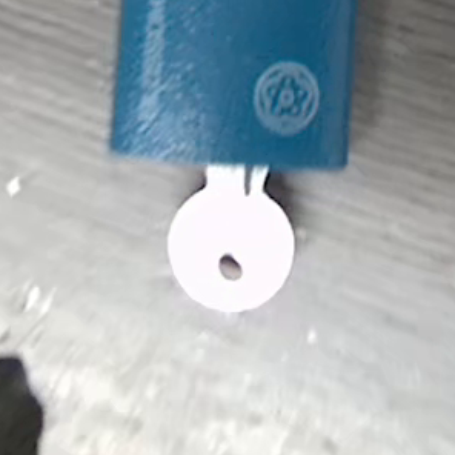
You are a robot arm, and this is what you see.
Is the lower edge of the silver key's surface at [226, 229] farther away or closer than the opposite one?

farther away

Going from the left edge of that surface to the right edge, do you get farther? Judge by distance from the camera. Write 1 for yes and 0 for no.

0

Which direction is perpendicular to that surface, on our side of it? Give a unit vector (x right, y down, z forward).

x=-0.18, y=0.33, z=-0.93

